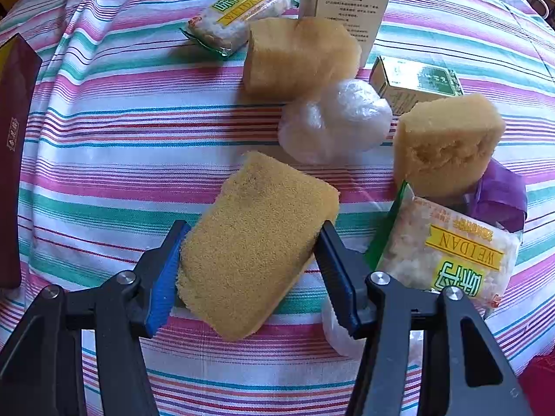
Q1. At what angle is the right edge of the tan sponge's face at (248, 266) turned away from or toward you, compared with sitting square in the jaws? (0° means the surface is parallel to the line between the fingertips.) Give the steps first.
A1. Normal (right, down, forward): x=0.06, y=-0.26, z=-0.96
Line between the fingertips: x=1.00, y=-0.01, z=0.10
Result: 2 deg toward.

